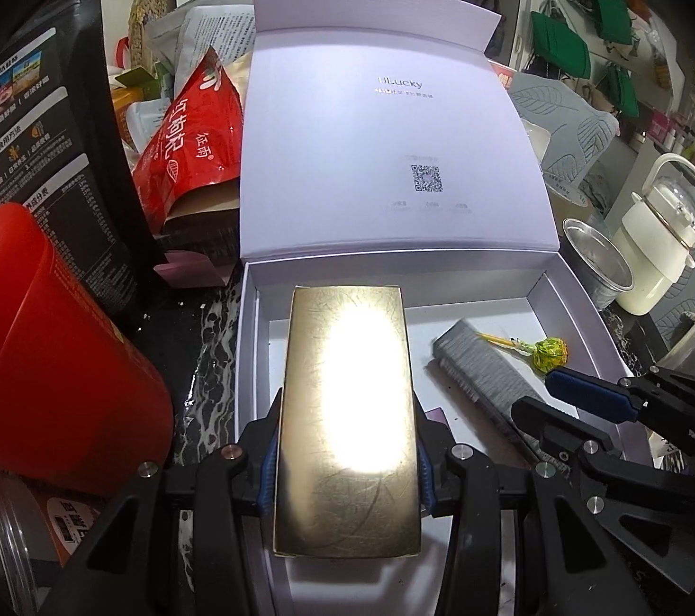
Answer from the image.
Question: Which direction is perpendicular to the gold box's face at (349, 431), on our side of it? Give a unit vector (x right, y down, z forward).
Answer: x=-0.02, y=-0.57, z=-0.82

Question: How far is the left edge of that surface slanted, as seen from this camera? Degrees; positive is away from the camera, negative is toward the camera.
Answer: 1

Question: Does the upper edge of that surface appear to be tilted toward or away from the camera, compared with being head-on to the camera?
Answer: away

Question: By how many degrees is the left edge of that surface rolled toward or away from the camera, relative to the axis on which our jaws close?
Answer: away by 3 degrees

